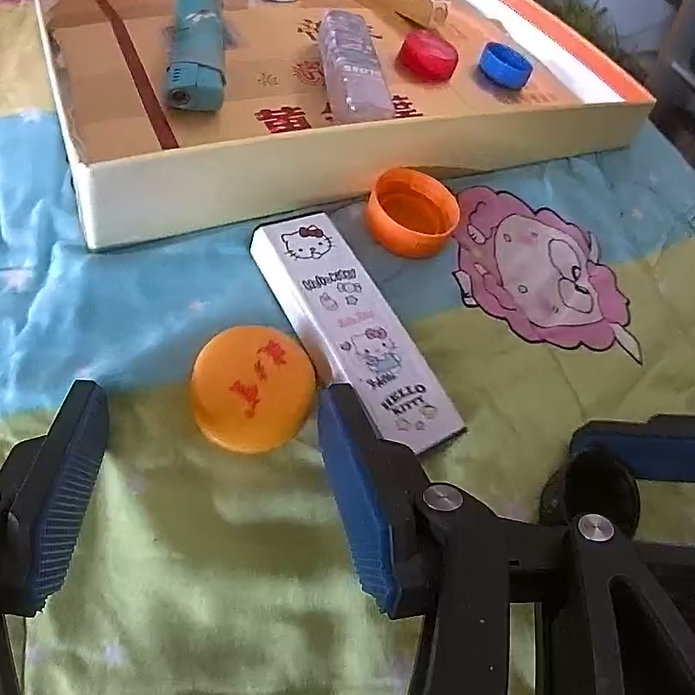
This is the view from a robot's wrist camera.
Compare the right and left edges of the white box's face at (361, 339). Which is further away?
right
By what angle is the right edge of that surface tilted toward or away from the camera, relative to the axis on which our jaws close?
away by 4 degrees
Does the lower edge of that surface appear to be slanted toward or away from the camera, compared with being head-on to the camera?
toward
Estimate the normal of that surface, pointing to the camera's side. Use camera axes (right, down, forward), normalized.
x=0.27, y=-0.49, z=-0.83
